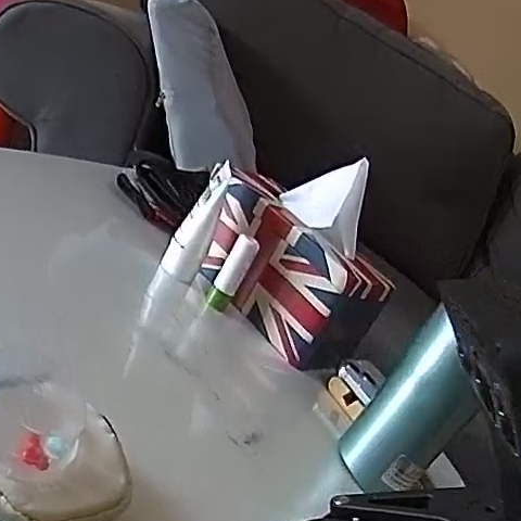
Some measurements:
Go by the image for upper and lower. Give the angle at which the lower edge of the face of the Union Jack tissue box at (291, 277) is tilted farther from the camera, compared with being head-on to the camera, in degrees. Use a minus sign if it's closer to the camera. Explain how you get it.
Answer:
Normal (right, down, forward): [-0.52, -0.03, -0.85]
Result: -1
